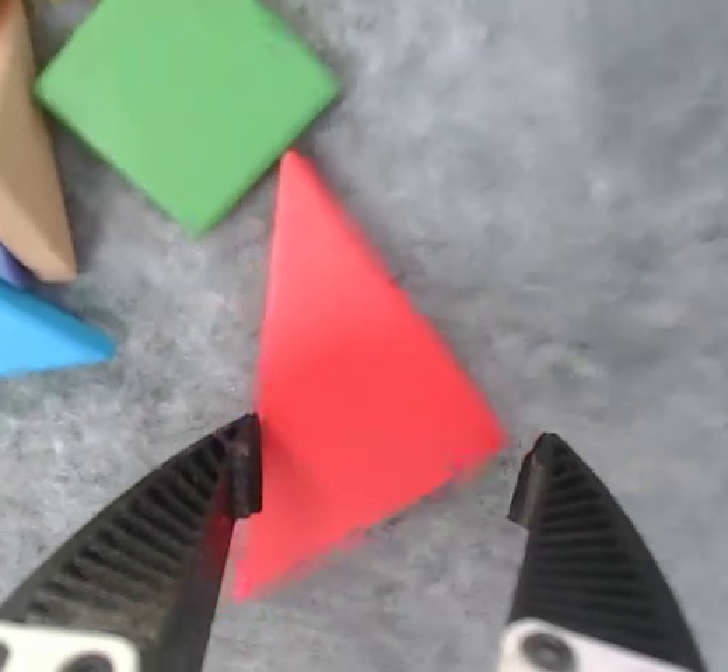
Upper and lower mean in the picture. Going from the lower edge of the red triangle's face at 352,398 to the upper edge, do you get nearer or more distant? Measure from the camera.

Nearer.

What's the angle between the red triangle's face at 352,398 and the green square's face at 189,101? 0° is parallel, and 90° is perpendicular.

1°.

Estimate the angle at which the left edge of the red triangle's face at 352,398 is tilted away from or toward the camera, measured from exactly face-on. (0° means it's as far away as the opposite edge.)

Toward by 7°.

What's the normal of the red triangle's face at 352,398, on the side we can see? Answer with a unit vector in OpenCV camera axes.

(0.13, 0.37, -0.92)

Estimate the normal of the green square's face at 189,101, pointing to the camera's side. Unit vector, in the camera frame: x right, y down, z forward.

(0.15, 0.38, -0.91)

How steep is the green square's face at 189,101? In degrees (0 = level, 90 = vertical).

1°.

